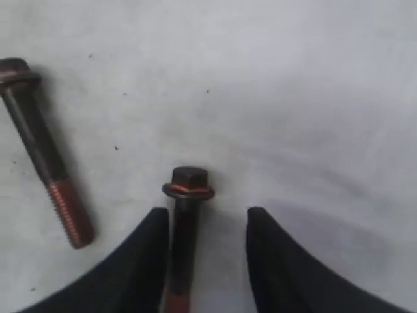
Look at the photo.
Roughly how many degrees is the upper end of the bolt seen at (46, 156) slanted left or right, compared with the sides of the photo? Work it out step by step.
Ends: upper (4, 58); lower (84, 246)
Result: left by 23 degrees

